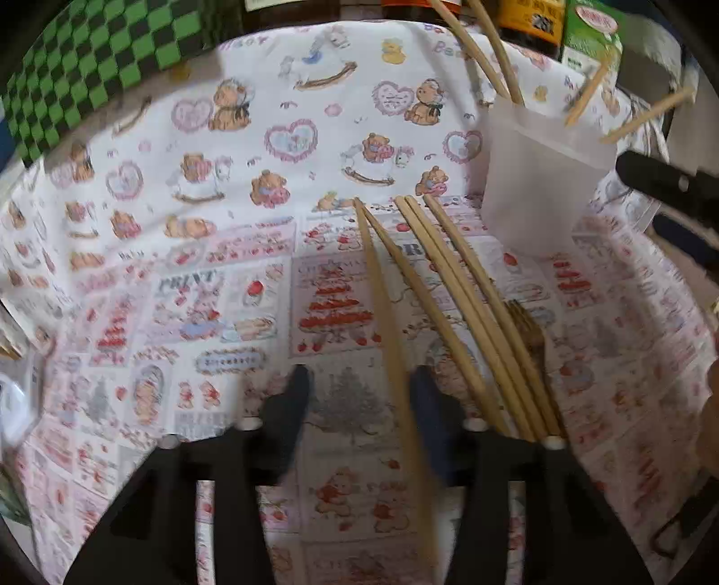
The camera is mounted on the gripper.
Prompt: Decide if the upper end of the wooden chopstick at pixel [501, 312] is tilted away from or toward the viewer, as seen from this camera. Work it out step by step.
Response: Ends: upper [426, 195]; lower [557, 437]
Axis, lower to upper (right, down, forward): [-0.22, -0.77, 0.60]
Result: Away from the viewer

